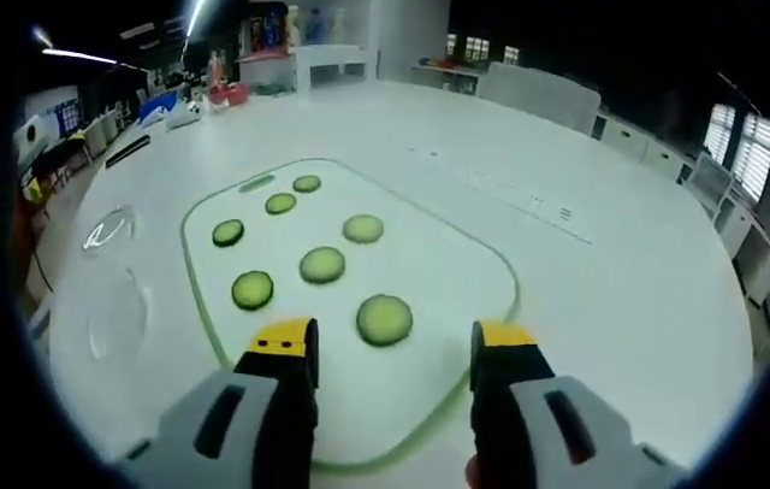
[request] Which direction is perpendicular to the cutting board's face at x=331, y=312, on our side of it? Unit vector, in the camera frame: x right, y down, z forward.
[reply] x=0.03, y=-0.72, z=-0.70
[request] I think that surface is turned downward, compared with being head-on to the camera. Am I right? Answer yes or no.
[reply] No.
